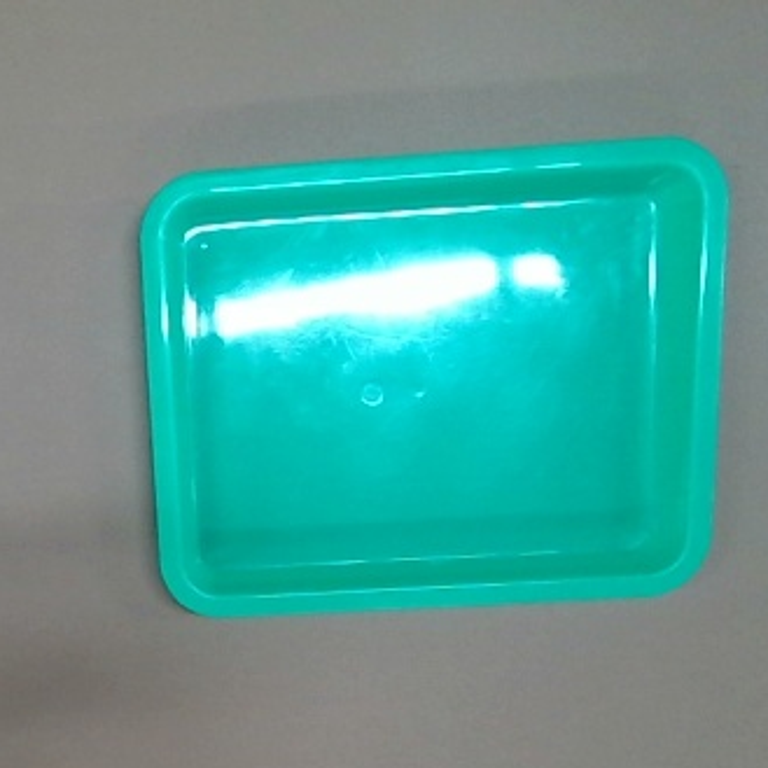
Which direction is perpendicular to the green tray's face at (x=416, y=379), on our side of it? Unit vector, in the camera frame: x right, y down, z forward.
(0.19, 0.00, -0.98)
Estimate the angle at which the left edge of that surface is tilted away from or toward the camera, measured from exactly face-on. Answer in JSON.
{"direction": "toward", "degrees": 13}
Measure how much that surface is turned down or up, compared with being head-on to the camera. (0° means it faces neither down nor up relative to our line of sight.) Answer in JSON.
{"direction": "none", "degrees": 0}
